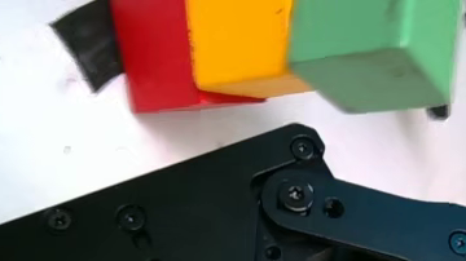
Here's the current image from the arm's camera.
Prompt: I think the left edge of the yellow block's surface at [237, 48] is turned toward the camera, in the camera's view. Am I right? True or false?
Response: false

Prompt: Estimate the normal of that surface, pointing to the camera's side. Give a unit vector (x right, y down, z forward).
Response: [-0.65, 0.07, -0.76]

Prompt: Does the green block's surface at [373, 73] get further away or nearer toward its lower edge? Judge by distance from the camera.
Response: further away

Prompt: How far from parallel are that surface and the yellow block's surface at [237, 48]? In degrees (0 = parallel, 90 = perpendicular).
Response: 68 degrees

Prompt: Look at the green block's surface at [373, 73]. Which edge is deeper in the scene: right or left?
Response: left

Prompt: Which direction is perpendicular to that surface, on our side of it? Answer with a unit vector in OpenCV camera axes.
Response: [-0.15, 0.94, -0.29]

